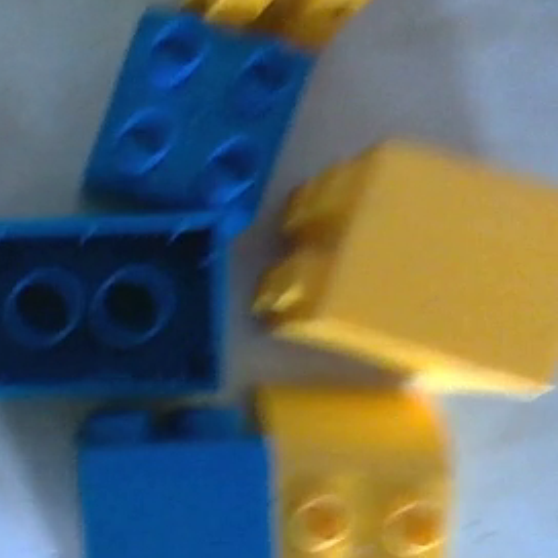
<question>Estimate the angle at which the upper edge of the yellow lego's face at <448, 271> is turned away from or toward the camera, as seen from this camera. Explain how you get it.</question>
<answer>Normal (right, down, forward): (0.27, -0.10, -0.96)
Result: 6 degrees away</answer>
